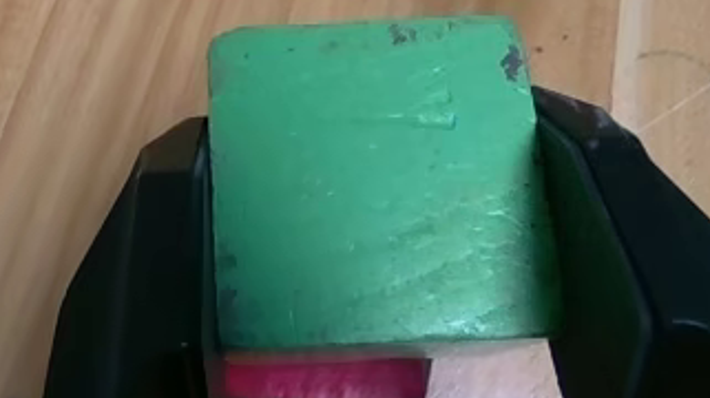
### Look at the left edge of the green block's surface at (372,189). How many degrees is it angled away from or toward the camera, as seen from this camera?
toward by 5 degrees

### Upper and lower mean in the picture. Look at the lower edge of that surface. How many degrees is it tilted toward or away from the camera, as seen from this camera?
toward by 14 degrees

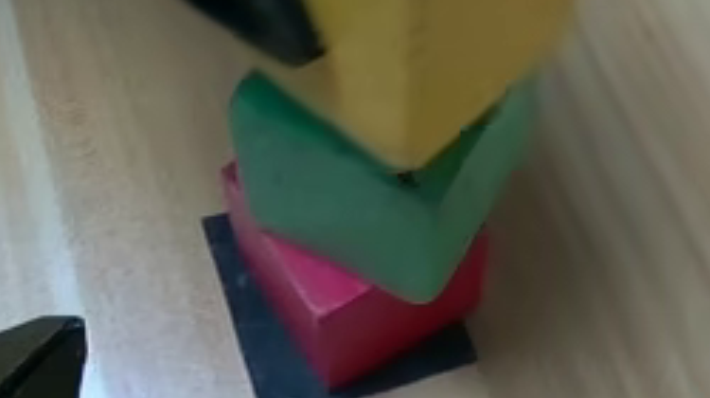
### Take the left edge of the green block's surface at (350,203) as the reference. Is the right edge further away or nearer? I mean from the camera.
nearer

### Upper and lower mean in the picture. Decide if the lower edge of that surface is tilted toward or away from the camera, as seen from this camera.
away

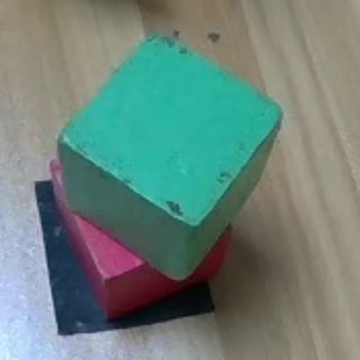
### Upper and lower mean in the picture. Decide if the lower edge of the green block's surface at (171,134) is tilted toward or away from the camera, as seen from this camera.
toward

